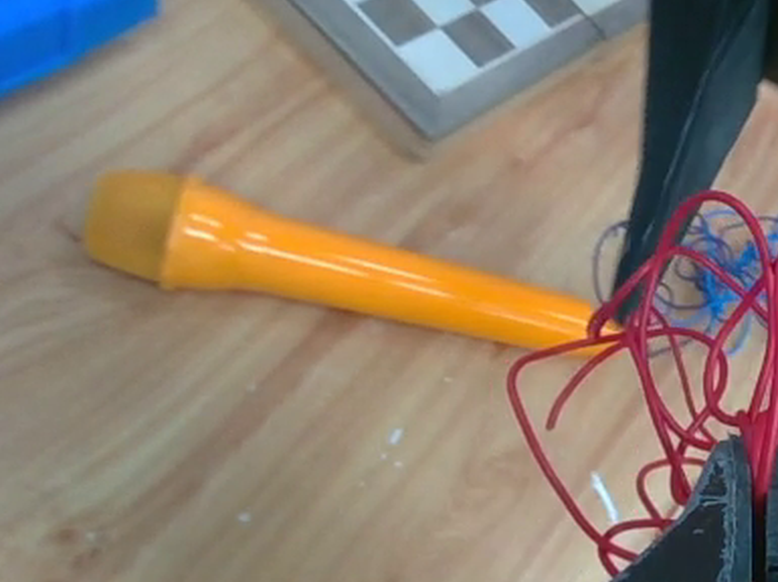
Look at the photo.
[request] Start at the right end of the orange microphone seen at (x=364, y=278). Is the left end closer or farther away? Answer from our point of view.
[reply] Closer.
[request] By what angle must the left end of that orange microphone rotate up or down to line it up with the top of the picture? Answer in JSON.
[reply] {"turn": "down", "degrees": 13}
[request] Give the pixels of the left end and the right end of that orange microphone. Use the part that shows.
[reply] (x=87, y=215) and (x=588, y=328)
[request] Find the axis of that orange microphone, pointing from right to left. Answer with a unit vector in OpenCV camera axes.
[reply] [-0.96, -0.22, -0.17]
